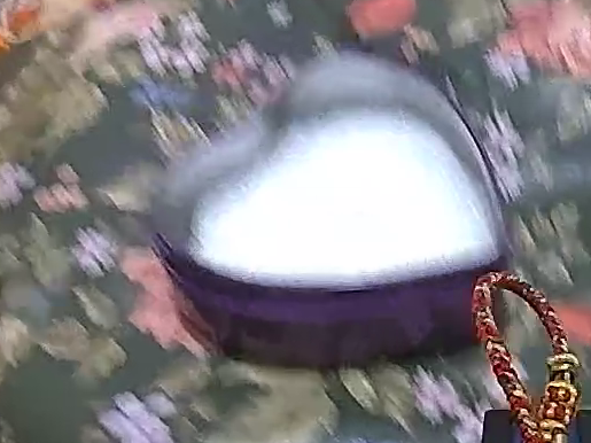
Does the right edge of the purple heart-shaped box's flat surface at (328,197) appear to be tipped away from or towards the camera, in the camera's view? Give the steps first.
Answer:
Normal (right, down, forward): (-0.21, -0.72, -0.67)
Result: towards the camera
